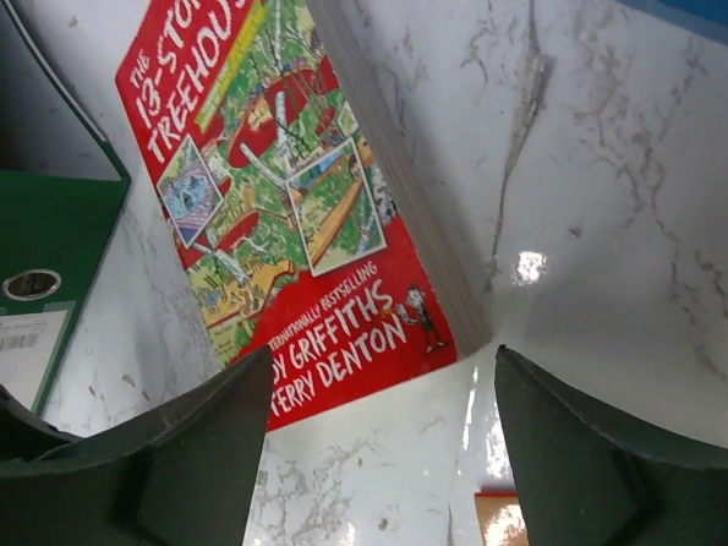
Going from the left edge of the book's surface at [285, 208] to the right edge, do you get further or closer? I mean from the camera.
Closer
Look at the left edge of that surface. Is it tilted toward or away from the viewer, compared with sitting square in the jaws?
Away
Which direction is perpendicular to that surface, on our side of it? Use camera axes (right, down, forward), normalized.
x=-0.64, y=0.12, z=-0.76
